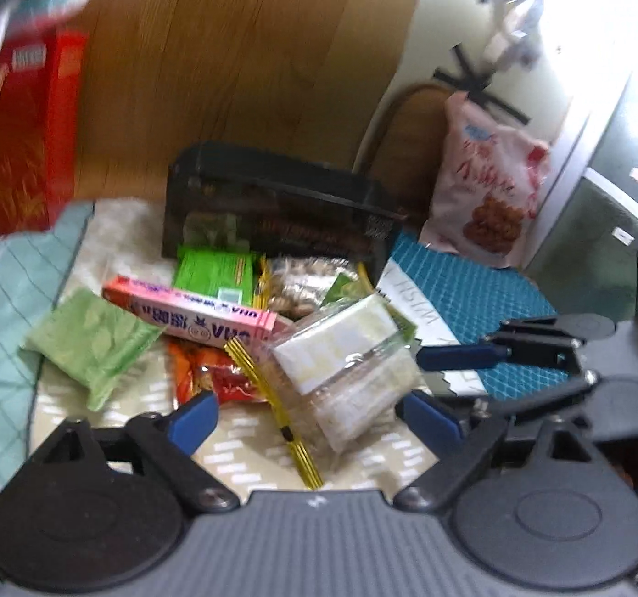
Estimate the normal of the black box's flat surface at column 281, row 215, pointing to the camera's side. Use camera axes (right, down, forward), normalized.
[0.21, 0.58, -0.79]

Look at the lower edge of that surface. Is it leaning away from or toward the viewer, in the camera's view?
Away

